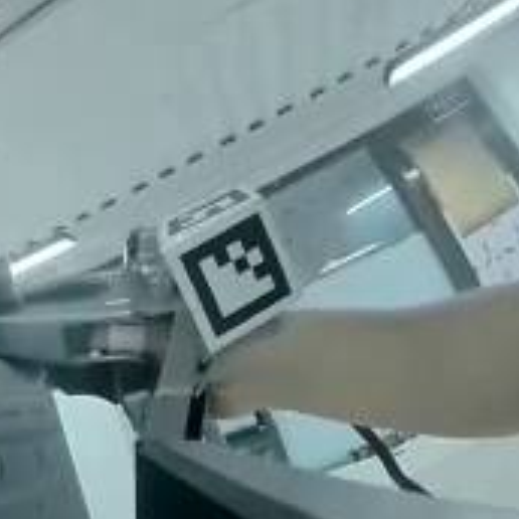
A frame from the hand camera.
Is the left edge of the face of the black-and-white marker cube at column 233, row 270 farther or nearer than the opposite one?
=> nearer
